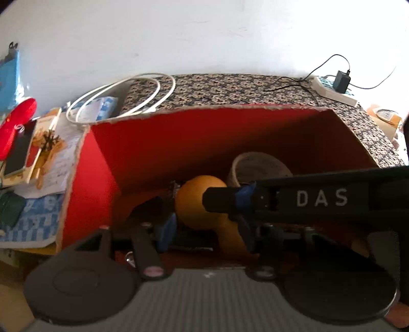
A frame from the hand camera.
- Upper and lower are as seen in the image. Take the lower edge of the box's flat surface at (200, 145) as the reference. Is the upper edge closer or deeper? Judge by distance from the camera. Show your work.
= Normal (right, down, forward): [0.19, 0.74, -0.65]
Result: closer
